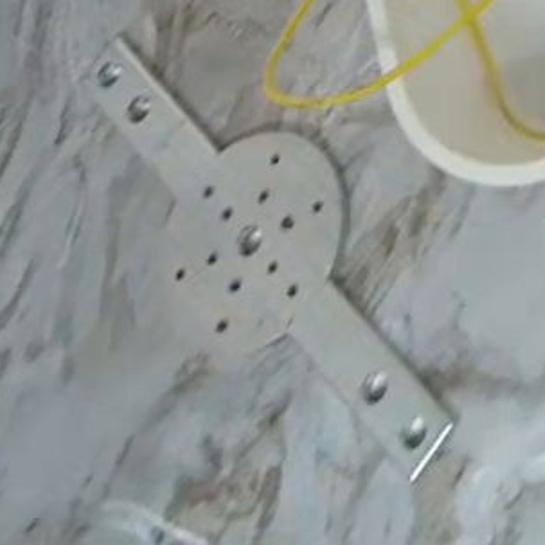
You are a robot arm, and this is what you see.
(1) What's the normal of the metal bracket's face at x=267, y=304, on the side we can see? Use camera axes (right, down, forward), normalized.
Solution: x=-0.50, y=-0.05, z=-0.86
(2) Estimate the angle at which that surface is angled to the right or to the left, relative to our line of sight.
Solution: Left by 30 deg.
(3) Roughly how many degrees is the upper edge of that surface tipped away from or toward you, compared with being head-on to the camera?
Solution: Away by 2 deg.
